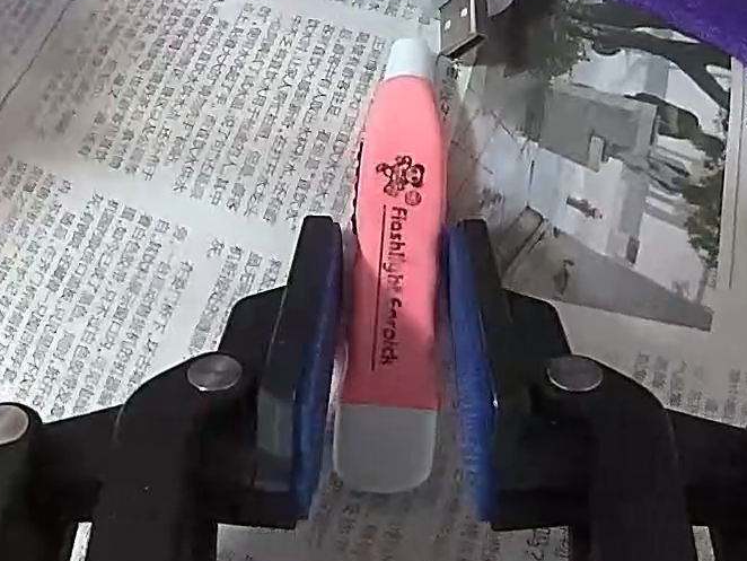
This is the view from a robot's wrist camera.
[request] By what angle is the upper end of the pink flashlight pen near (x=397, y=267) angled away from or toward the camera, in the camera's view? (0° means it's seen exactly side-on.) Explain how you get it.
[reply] Ends: upper (x=412, y=38); lower (x=381, y=493)
Axis, lower to upper (right, down, forward): x=0.08, y=-0.97, z=0.25
Result: Away from the camera by 18 degrees
